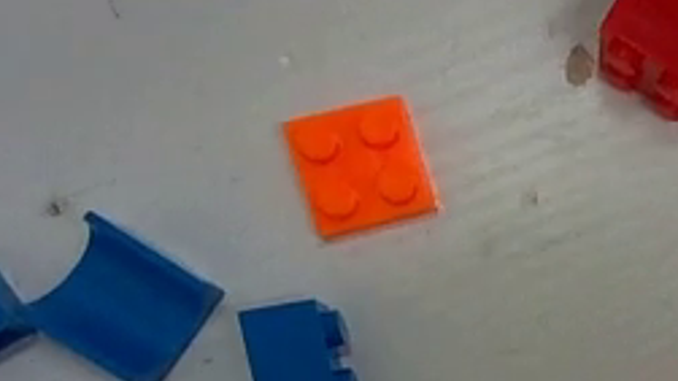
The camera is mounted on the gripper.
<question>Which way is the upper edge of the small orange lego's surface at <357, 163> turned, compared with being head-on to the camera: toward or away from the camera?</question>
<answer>away</answer>
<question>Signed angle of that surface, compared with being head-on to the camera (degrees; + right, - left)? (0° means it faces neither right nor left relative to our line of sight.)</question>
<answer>-11</answer>
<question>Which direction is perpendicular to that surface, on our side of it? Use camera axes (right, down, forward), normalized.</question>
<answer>(-0.20, -0.19, -0.96)</answer>
